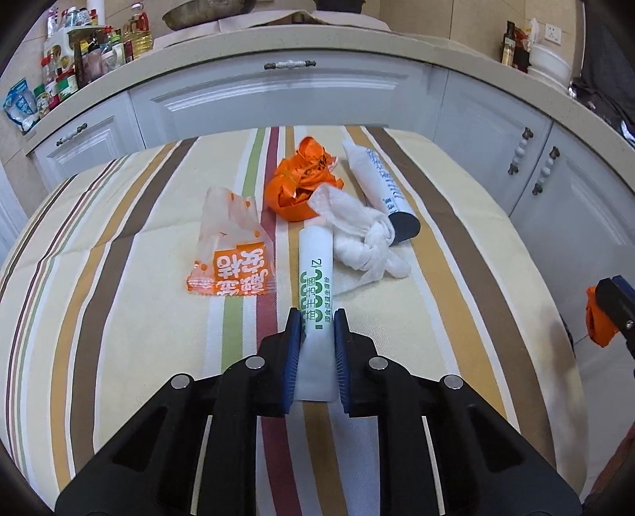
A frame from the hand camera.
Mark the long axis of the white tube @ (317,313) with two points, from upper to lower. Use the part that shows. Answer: (317,225) and (317,401)
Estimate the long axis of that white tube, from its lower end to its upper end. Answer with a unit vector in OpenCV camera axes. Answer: [0.00, -0.86, 0.51]
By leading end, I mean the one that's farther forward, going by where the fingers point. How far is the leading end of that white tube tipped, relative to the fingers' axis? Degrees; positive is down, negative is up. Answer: -44
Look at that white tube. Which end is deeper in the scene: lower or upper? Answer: The upper end
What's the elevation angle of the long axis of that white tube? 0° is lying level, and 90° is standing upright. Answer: 9 deg
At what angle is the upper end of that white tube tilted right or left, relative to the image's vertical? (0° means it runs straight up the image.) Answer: 0 deg
